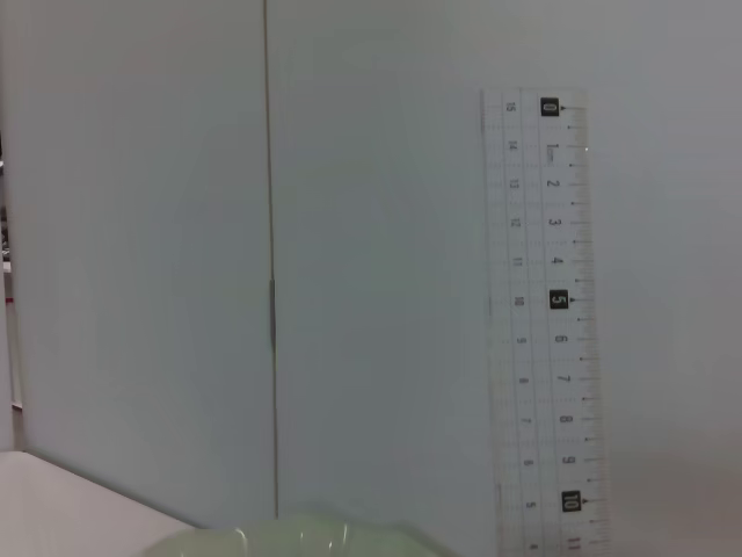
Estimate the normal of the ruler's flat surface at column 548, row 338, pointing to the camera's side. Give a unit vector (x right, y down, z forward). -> x=-0.61, y=0.09, z=-0.79
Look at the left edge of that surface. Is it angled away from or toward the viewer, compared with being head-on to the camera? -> away from the viewer
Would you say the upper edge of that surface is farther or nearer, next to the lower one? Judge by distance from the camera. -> nearer
